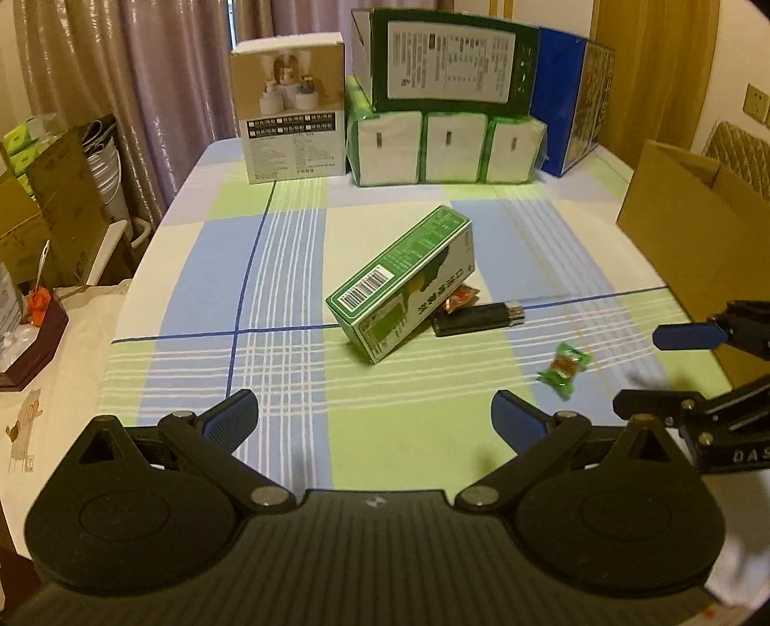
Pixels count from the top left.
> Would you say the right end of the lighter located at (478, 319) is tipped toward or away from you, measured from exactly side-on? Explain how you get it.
Ends: right (524, 311); left (432, 326)
Axis, left to right (right, down, forward): (0.97, -0.14, 0.18)
Result: away
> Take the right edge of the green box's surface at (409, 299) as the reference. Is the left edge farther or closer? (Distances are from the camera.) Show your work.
Normal (right, down, forward): (0.64, 0.52, -0.56)
Result: closer
